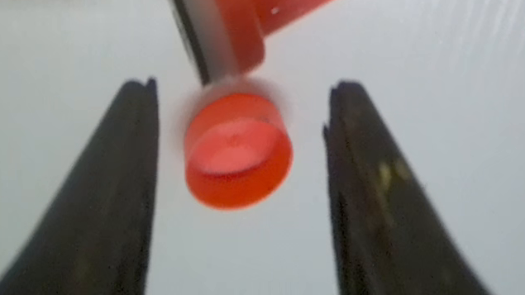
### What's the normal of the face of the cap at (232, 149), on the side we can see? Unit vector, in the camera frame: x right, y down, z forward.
(0.21, 0.73, -0.65)

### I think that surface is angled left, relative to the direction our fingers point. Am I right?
No.

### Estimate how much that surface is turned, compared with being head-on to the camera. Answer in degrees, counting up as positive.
-48

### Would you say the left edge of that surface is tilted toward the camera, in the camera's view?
Yes.

